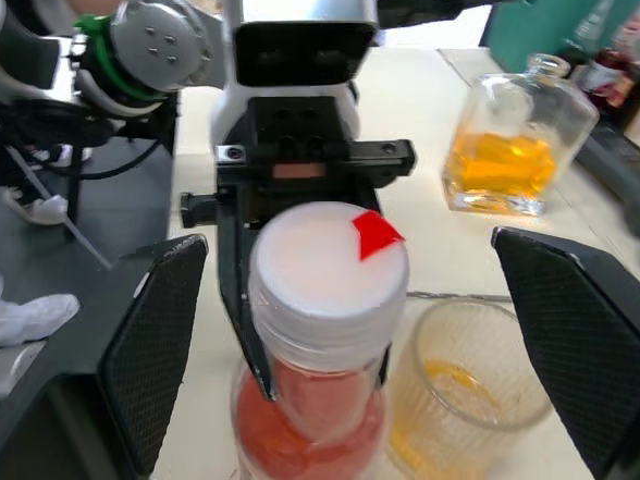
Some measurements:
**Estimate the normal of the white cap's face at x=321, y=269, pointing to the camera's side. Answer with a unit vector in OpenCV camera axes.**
(0.06, -0.70, -0.71)

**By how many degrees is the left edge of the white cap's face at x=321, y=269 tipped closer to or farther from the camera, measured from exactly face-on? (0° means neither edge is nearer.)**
4° closer to the camera.

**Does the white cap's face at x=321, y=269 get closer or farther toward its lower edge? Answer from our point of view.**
Closer.

